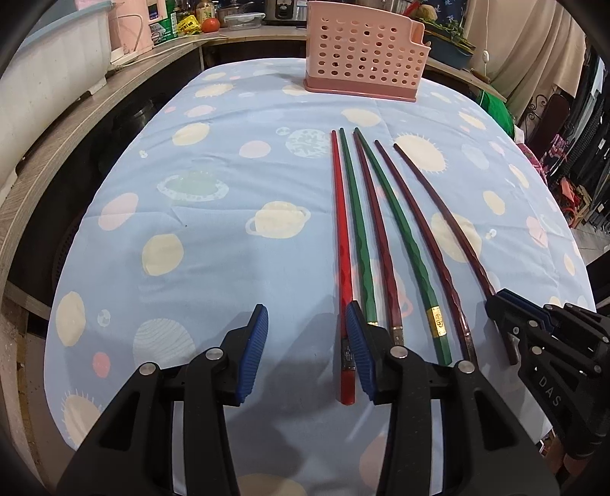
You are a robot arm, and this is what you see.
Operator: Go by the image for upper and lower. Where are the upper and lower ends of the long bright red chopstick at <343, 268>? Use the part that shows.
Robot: <333, 130> and <345, 405>
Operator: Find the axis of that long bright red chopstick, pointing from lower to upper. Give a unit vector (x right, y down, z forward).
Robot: x=0.04, y=-0.86, z=0.50
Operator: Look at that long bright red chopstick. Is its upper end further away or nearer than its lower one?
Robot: Further away.
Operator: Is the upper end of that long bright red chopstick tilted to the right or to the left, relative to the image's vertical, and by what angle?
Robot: 2 deg left.
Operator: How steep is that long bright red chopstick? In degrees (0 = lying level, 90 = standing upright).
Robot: 0 deg.
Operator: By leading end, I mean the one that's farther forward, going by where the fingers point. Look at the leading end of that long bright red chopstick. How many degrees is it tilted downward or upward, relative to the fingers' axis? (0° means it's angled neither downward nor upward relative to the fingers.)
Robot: 44 deg up.
